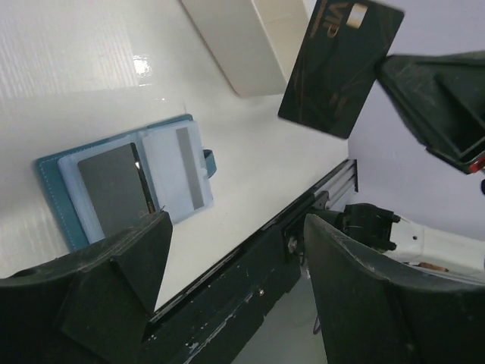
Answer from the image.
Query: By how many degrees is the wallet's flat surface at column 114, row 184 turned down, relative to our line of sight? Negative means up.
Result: 5
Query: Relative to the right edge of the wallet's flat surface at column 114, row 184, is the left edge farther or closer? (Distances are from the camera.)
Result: Closer
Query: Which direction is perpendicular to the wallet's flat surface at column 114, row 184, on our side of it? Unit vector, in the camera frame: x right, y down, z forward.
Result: [0.80, 0.07, -0.60]
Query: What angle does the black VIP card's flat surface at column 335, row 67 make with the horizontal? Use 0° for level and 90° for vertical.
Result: 65 degrees
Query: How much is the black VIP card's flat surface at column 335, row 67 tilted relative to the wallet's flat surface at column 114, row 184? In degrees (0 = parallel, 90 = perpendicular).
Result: 65 degrees
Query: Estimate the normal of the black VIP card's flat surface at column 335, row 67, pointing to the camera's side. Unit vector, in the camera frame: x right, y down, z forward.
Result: [-0.19, 0.36, -0.91]
